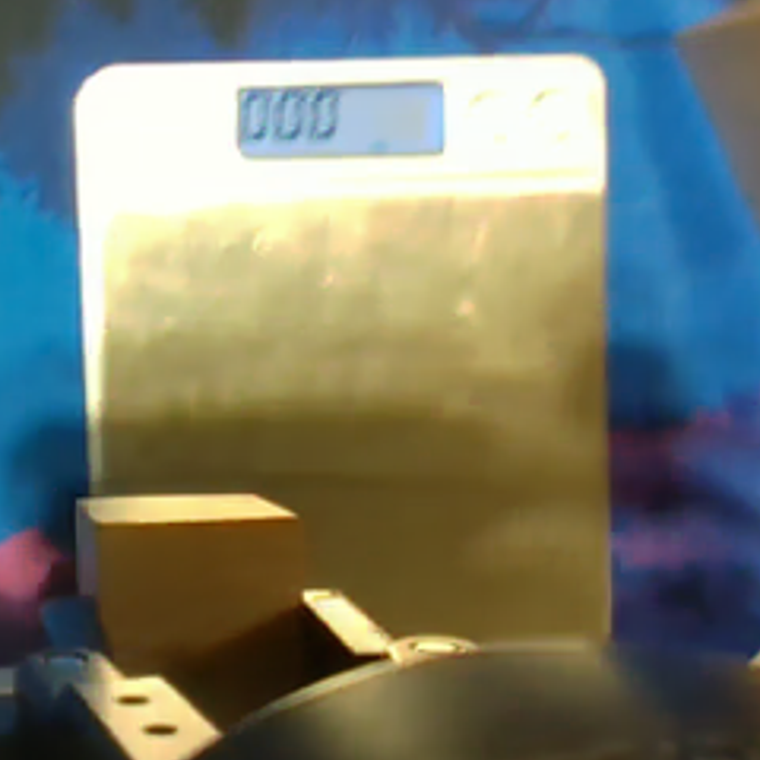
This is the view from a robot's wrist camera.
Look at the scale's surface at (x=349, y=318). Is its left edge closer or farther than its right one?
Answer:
Closer.
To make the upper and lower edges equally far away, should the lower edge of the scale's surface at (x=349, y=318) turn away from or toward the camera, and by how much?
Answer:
Turn it 4 degrees toward the camera.
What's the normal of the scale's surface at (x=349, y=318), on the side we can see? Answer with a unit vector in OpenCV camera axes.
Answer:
x=0.29, y=0.10, z=-0.95
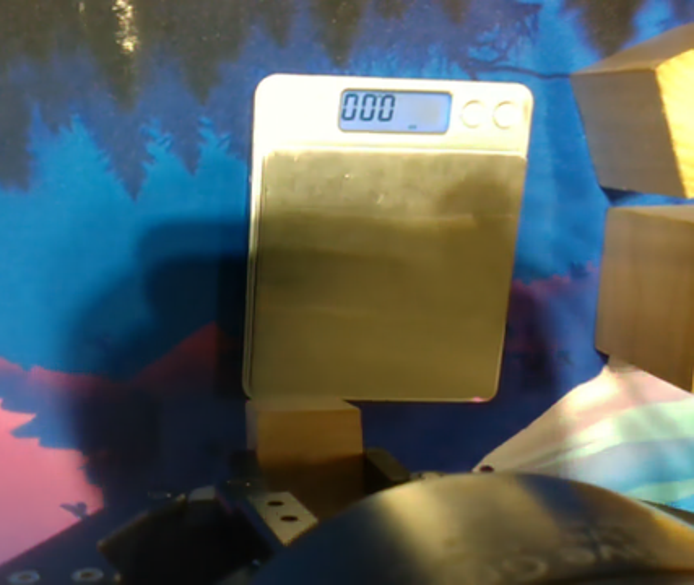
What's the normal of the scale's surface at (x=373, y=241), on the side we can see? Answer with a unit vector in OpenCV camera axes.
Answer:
x=0.27, y=0.22, z=-0.94
